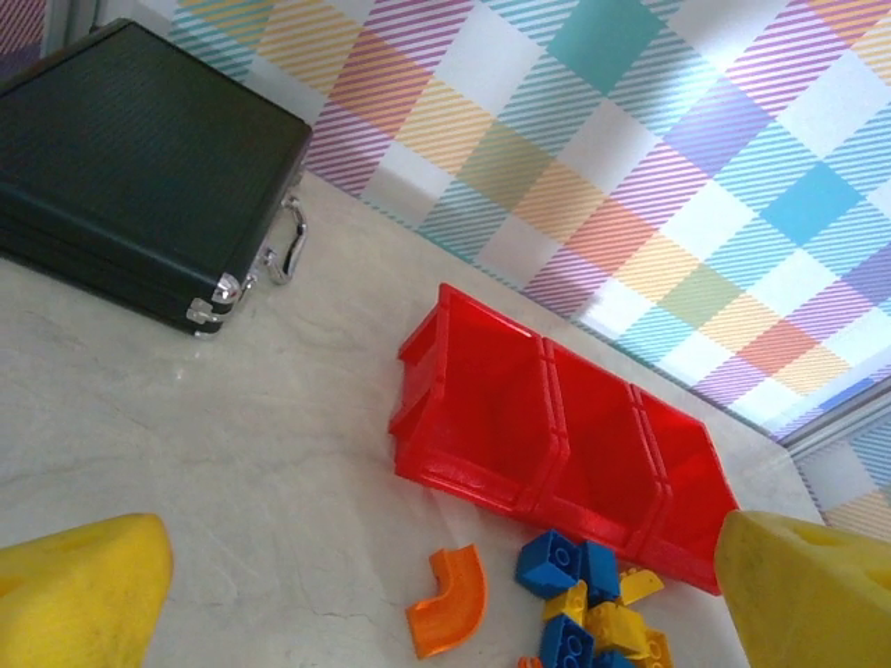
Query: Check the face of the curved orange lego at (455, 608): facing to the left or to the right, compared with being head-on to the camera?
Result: Right.
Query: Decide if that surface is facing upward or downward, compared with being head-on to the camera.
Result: Up.
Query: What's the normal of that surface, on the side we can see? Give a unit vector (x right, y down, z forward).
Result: (0.32, -0.73, -0.60)
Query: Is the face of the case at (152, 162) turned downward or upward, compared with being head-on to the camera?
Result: Up.
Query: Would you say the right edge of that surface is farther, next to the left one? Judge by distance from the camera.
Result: Yep.
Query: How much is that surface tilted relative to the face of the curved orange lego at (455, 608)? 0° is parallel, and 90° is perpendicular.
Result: 15 degrees.
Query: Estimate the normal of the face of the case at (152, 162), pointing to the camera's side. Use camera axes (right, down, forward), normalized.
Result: (0.55, -0.61, -0.57)
